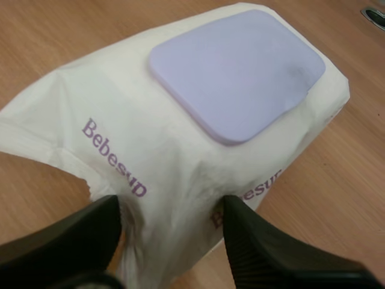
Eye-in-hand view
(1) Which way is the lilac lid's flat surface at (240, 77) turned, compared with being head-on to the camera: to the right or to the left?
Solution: To the right.
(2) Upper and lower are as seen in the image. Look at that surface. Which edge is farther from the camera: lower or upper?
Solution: The upper edge.
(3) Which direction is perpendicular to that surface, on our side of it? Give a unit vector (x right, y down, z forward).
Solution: (0.22, -0.45, -0.86)
